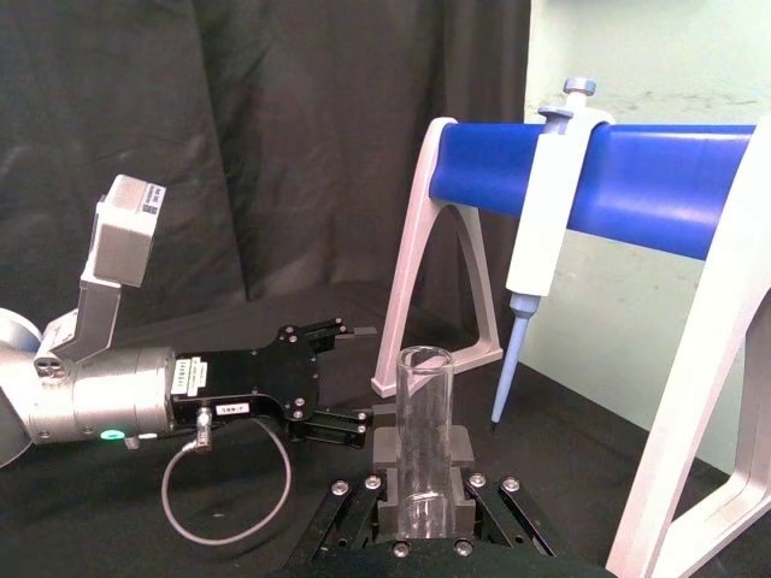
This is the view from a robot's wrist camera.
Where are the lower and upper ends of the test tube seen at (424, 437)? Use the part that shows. (425, 539) and (423, 346)
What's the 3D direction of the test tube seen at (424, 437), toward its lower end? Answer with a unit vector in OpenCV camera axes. (0.02, 0.99, 0.16)
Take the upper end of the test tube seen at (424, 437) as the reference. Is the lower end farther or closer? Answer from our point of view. farther
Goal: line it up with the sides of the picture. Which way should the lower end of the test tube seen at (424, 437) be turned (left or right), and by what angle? turn it 1° left
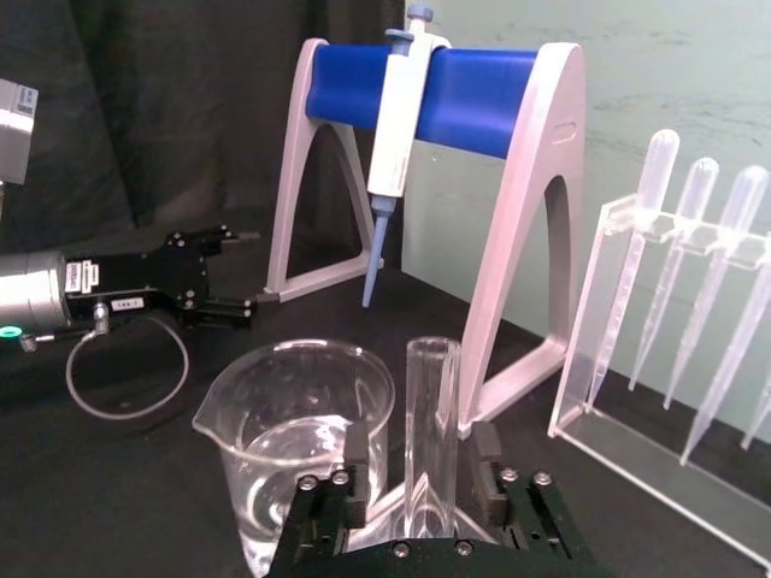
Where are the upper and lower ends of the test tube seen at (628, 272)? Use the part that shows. (669, 129) and (590, 404)
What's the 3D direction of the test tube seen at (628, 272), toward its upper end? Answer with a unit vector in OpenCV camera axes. (0.02, -0.88, -0.47)
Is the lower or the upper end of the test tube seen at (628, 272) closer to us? upper
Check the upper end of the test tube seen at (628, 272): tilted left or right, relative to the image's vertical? right
